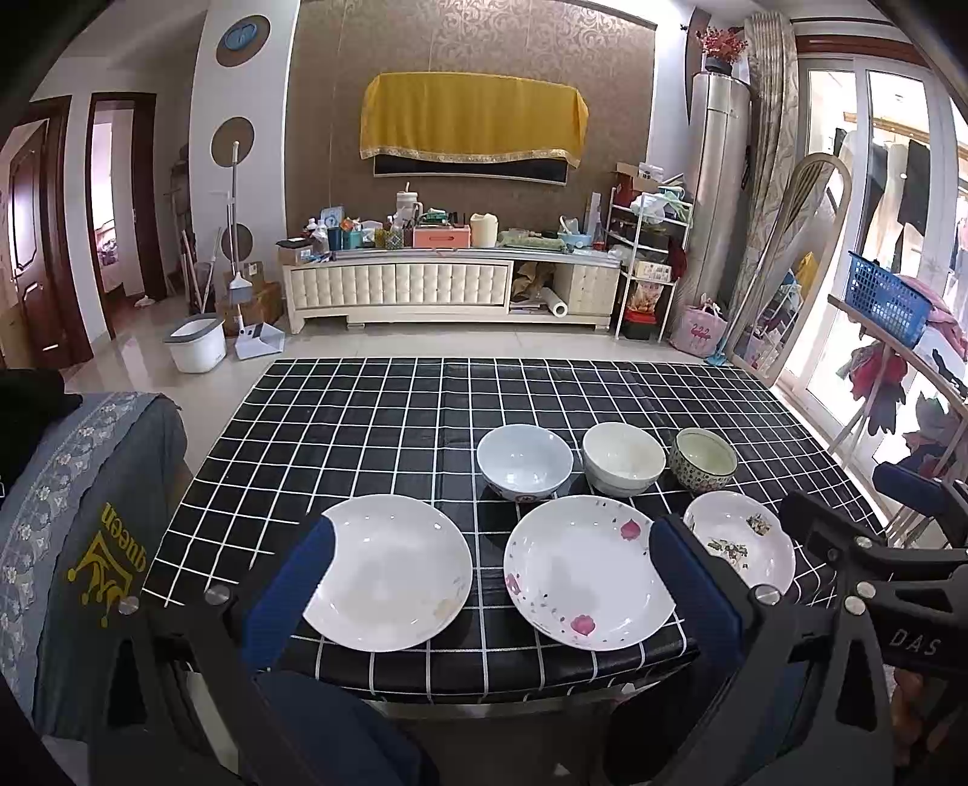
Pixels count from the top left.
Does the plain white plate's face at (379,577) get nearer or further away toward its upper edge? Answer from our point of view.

further away

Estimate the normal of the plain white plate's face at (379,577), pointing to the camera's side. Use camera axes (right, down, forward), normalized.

x=0.15, y=-0.80, z=-0.58

